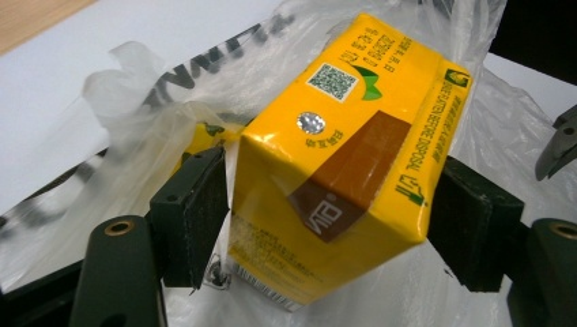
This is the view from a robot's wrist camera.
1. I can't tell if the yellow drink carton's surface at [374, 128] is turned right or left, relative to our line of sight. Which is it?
right
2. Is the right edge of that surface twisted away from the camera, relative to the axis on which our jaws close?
yes
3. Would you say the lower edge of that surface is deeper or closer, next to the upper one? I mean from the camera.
closer
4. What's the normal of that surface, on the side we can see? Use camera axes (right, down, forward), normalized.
(0.16, -0.51, -0.85)
